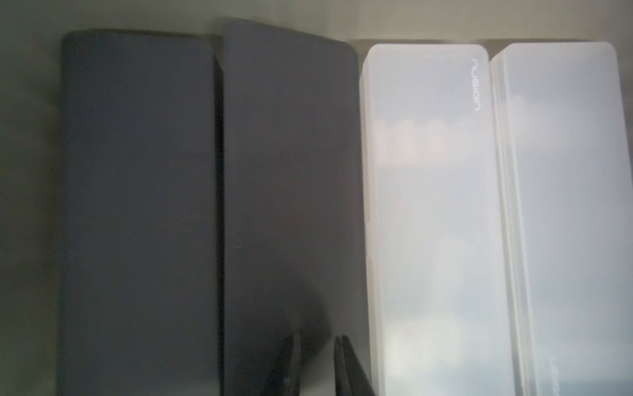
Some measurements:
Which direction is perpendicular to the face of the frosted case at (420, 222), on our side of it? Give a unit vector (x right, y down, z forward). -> (0.13, -0.14, -0.98)
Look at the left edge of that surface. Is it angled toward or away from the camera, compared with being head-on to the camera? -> Toward the camera
